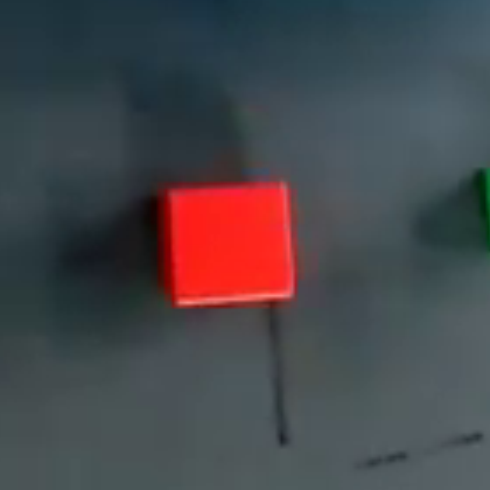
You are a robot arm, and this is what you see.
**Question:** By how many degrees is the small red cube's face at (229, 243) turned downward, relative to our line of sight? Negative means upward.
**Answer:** 1

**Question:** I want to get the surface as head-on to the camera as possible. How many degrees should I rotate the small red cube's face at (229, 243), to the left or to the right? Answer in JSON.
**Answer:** {"turn": "left", "degrees": 11}

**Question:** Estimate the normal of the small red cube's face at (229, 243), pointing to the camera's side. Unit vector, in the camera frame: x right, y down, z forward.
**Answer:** (0.20, 0.02, -0.98)

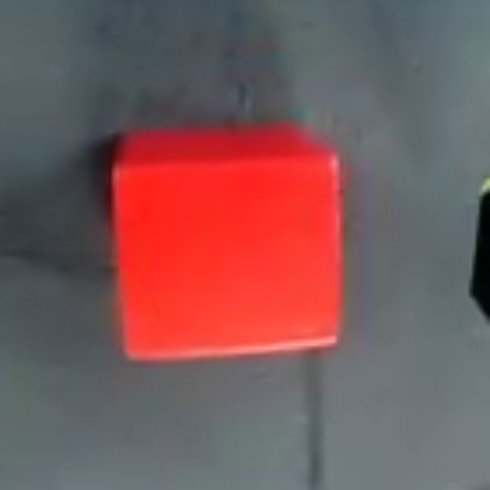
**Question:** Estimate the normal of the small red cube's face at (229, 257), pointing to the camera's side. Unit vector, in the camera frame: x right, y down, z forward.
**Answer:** (0.11, 0.25, -0.96)

